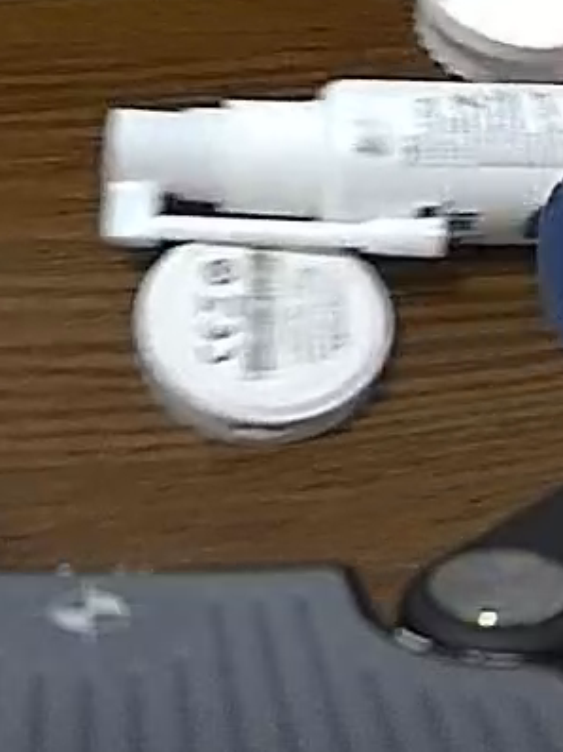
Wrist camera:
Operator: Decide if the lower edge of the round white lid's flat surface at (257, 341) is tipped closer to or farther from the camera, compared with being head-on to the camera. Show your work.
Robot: Normal (right, down, forward): (0.10, -0.49, -0.86)
Result: Closer to the camera
